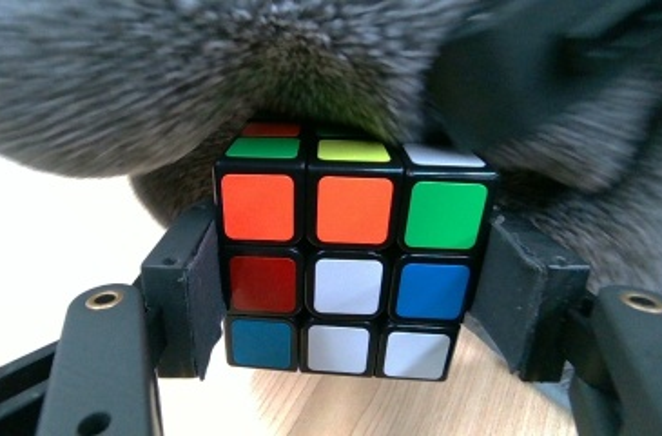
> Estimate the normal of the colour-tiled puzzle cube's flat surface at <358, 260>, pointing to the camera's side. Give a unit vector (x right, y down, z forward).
x=-0.03, y=0.41, z=-0.91
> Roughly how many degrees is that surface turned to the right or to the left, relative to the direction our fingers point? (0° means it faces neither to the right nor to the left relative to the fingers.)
Left by 5 degrees
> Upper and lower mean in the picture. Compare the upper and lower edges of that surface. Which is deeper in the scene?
Lower
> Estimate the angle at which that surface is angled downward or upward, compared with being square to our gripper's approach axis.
Down by 7 degrees
